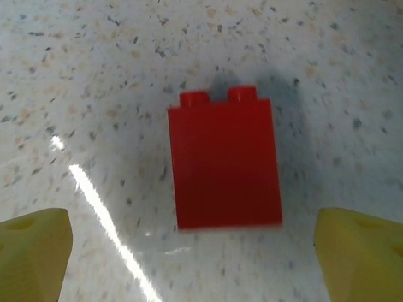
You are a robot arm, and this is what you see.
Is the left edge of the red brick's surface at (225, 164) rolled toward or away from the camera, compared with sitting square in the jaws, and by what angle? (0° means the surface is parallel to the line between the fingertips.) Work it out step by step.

Normal (right, down, forward): x=-0.08, y=0.08, z=-0.99
Line between the fingertips: x=1.00, y=-0.01, z=0.03
Result: 7 deg away

